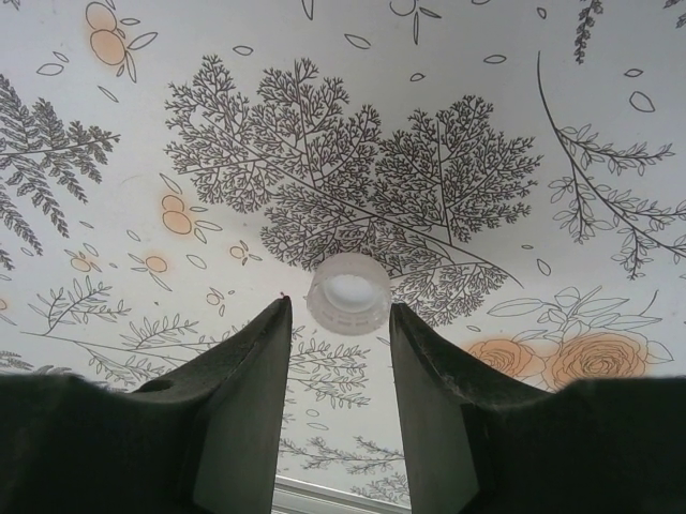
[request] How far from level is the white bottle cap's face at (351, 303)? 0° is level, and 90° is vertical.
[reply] 12°
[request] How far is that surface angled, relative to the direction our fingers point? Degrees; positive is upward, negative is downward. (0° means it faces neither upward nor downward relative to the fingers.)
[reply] 28
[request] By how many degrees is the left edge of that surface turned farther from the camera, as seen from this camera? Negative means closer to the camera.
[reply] 2
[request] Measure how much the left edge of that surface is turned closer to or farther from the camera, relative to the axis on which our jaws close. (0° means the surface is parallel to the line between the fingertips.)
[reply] 3° farther from the camera
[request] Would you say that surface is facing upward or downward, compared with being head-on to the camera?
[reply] Downward
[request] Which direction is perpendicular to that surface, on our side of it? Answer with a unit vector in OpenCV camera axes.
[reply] [-0.05, 0.38, -0.92]
